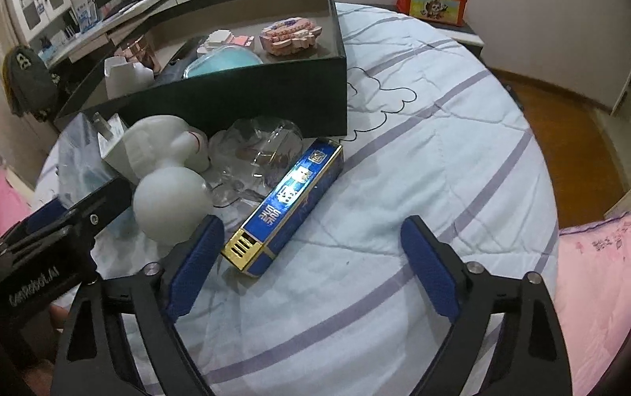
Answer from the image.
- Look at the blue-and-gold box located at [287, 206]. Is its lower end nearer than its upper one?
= yes
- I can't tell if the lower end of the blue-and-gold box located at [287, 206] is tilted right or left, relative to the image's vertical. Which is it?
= left
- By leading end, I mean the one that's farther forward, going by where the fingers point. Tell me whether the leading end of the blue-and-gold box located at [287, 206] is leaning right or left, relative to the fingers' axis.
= right
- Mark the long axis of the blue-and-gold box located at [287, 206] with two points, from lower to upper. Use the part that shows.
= [238, 269] and [336, 142]
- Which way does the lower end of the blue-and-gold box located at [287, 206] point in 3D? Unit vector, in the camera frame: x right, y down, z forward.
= x=-0.56, y=0.77, z=-0.31
